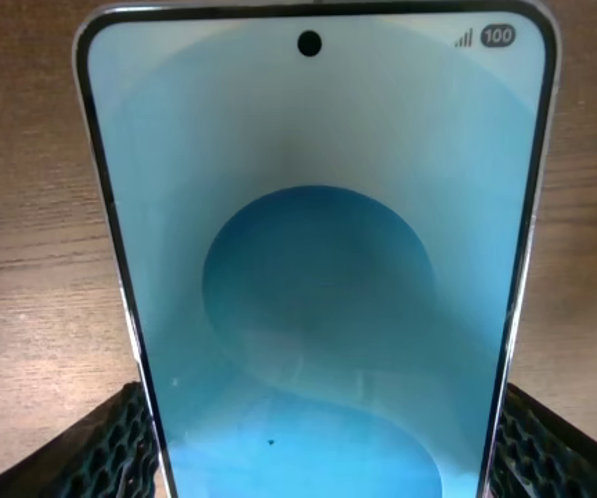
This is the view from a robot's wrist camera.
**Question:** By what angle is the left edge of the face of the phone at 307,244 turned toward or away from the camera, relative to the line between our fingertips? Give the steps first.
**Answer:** Normal (right, down, forward): [-0.07, 0.36, -0.93]
Line between the fingertips: [1.00, 0.01, -0.06]
Result: 1° away

